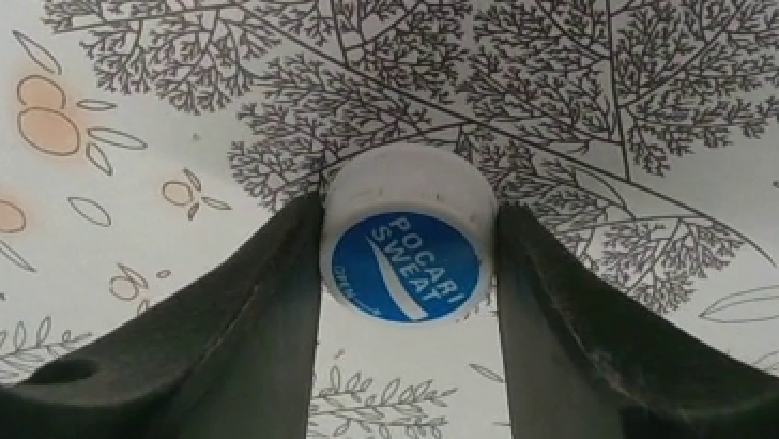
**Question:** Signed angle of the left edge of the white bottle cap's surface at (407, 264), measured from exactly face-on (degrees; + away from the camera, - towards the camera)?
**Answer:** 2

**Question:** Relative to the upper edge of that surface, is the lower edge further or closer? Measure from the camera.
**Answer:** further

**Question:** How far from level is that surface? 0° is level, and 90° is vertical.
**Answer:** 4°

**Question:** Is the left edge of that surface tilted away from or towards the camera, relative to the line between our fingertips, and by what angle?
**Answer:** away by 1°

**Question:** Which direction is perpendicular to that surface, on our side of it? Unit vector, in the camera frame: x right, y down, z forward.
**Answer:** x=-0.04, y=0.59, z=-0.80

